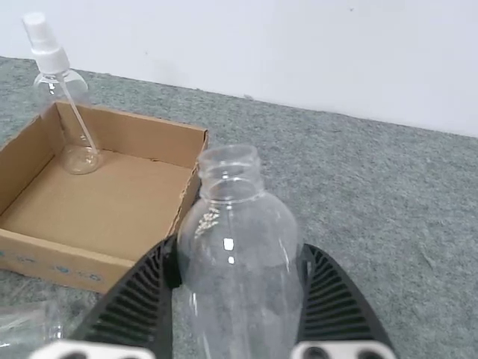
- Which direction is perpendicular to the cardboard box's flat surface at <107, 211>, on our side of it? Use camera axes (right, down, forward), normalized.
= (0.12, -0.70, -0.71)
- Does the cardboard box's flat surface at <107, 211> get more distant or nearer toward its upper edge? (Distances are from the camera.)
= More distant
